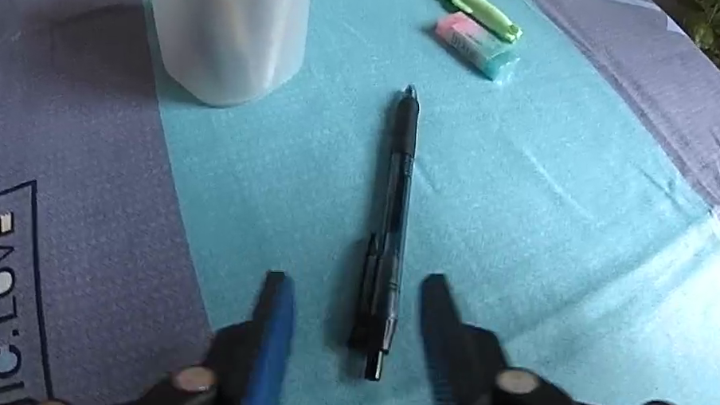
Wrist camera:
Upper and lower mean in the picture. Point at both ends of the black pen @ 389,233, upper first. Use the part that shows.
412,85 and 364,380
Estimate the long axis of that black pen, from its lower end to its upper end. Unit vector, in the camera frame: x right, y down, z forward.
x=0.17, y=-0.80, z=0.57
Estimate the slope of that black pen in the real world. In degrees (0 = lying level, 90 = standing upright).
1°
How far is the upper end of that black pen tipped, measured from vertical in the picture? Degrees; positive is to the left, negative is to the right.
-9
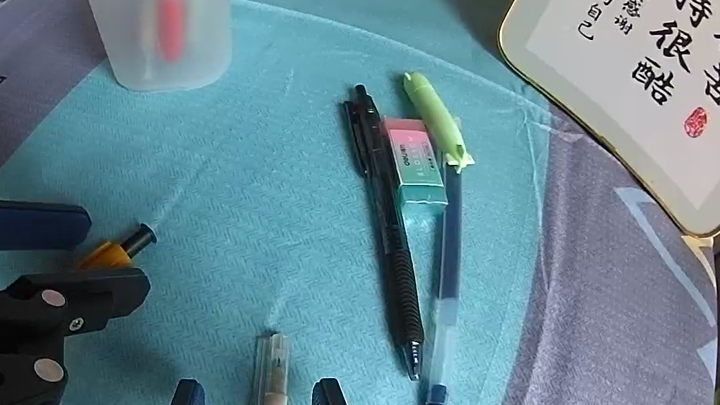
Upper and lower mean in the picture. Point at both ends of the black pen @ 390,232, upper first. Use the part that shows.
356,86 and 413,380
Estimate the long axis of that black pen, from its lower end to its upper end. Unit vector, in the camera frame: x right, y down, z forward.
x=-0.14, y=-0.83, z=0.54
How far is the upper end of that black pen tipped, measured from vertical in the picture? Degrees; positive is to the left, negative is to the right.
11
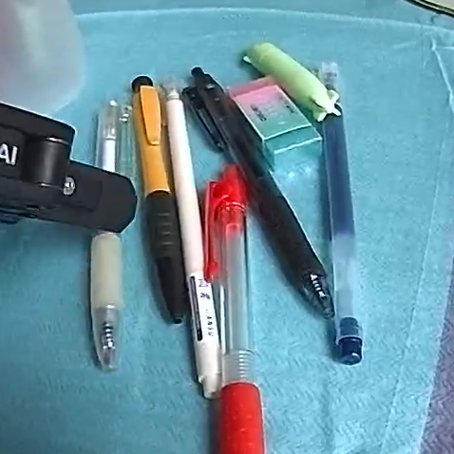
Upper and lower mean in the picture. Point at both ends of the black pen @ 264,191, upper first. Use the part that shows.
195,68 and 330,318
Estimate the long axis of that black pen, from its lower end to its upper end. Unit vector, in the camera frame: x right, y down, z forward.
x=-0.31, y=-0.69, z=0.66
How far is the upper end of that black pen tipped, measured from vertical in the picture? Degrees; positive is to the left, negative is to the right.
29
